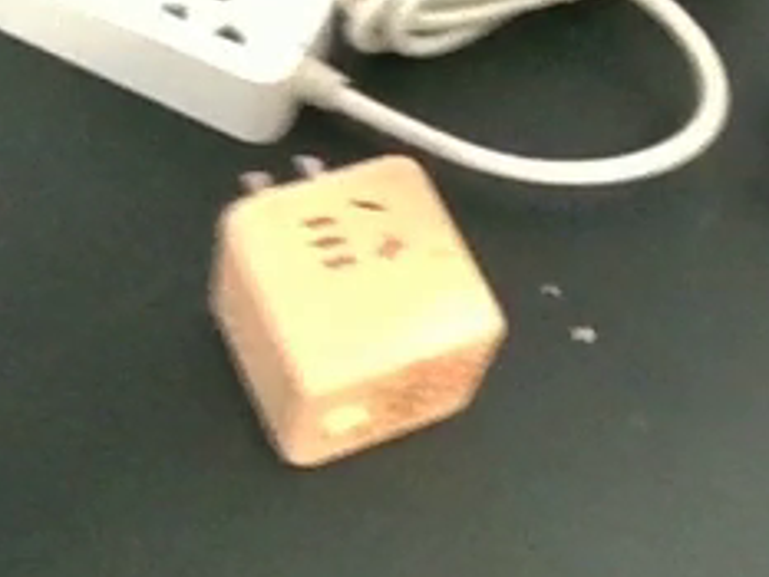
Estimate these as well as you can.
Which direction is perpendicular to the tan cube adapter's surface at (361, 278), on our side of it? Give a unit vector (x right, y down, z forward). [0.16, -0.47, -0.87]
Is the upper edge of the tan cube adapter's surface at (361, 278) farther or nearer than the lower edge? Farther
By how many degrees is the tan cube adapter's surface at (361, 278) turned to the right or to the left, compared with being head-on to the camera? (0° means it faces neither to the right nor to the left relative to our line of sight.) Right by 10 deg
